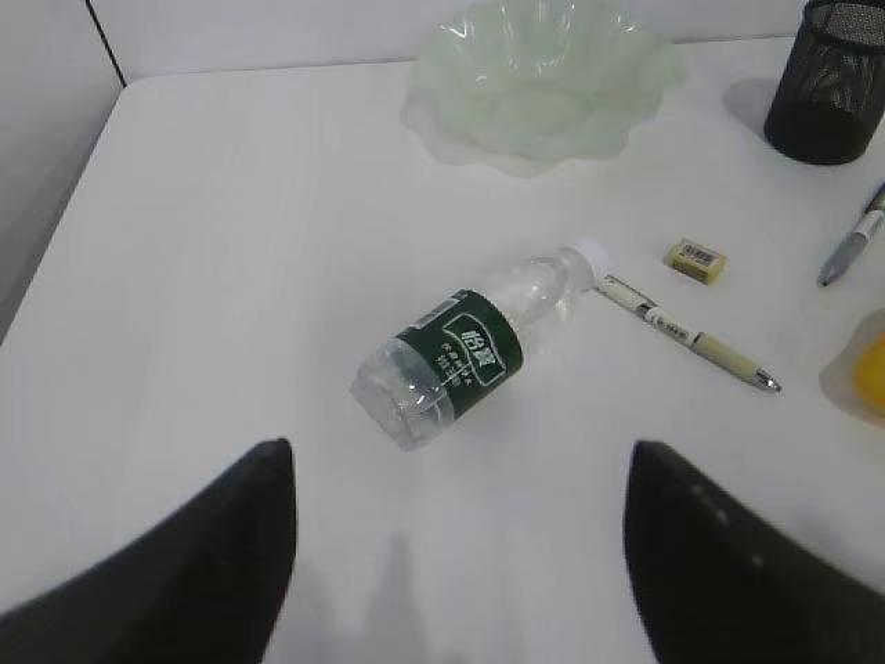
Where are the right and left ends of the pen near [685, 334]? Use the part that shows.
[780, 391] and [600, 282]
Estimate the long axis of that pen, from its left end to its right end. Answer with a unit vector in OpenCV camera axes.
(0.70, 0.54, -0.47)
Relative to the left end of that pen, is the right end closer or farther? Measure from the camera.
closer
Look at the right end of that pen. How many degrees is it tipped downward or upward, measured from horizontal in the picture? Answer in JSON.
{"direction": "down", "degrees": 31}
